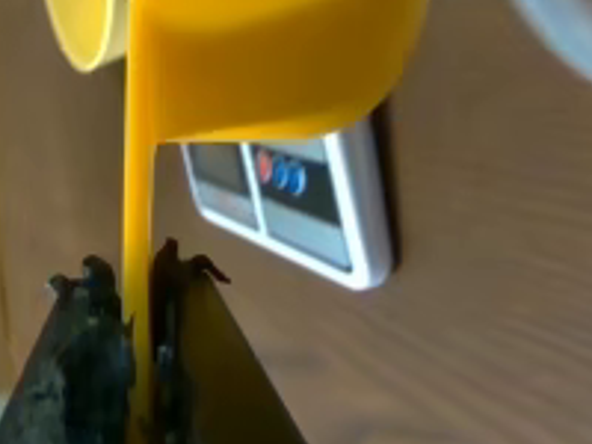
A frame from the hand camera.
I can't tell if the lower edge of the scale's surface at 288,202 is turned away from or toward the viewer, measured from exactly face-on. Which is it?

away from the viewer

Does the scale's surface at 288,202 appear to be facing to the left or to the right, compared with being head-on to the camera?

to the left

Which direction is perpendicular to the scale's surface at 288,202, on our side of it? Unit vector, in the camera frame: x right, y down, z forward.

[-0.87, 0.30, -0.40]

